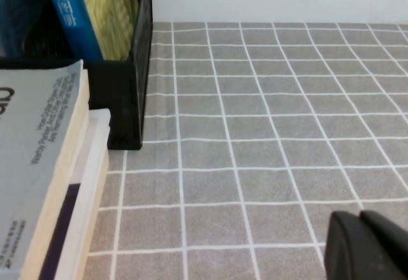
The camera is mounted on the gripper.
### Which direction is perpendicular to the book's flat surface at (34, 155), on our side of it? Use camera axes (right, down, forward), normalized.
[0.04, -0.73, -0.68]

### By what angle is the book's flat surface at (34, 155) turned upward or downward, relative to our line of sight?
Up by 47°.

